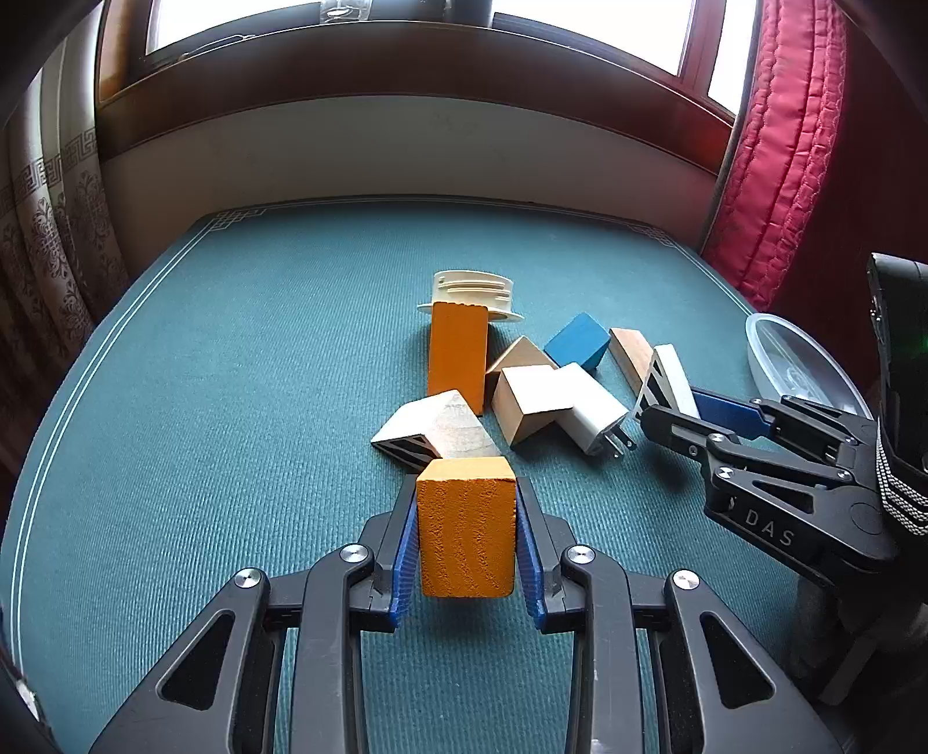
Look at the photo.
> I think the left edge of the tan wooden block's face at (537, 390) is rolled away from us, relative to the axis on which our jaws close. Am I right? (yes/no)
no
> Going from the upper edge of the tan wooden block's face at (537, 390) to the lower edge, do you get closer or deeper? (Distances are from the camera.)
closer
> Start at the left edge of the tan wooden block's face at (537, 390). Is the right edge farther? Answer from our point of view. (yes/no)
yes
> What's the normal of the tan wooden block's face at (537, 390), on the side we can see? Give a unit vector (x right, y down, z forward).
(0.16, -0.70, -0.70)
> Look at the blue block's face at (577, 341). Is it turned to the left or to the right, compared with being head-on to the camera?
left
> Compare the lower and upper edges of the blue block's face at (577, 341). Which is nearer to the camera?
lower
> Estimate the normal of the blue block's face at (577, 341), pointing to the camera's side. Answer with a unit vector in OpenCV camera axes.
(-0.54, -0.35, -0.77)
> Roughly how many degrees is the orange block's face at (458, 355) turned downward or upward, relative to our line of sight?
4 deg up
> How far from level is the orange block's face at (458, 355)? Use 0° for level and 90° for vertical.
44 deg
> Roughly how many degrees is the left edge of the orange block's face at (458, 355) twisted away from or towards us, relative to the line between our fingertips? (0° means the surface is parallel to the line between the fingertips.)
4 deg towards
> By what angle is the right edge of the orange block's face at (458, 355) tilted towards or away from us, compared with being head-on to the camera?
4 deg away
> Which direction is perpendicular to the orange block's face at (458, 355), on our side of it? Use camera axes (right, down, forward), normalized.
(0.08, -0.02, -1.00)
